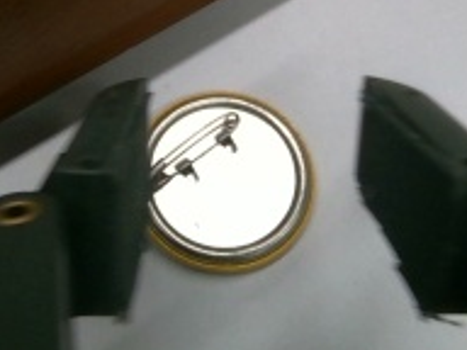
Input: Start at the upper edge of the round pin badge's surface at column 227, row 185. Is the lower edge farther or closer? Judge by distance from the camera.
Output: closer
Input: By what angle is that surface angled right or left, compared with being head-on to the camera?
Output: 7 degrees right
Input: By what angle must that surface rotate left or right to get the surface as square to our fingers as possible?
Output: turn it 6 degrees left
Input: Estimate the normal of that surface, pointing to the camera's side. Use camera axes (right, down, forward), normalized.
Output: (0.13, -0.25, -0.96)
